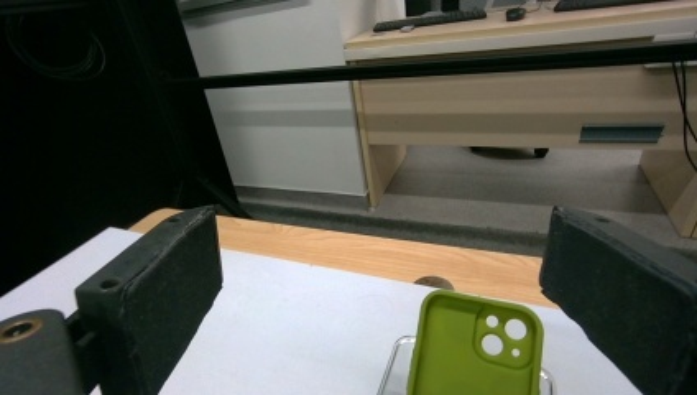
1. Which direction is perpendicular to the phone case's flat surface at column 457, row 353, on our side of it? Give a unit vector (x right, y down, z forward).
[-0.31, -0.34, -0.89]
